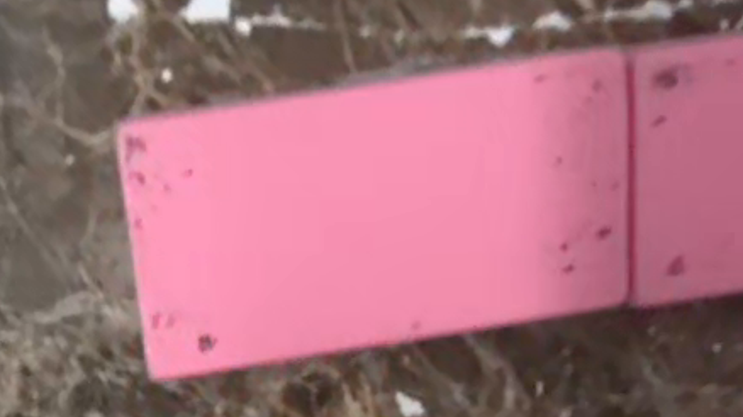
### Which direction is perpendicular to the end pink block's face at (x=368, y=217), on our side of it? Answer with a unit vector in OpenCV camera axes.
(0.25, 0.12, -0.96)

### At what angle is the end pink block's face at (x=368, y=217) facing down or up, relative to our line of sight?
Down by 7 degrees

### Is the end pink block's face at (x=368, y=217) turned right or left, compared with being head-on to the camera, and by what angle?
Right by 14 degrees

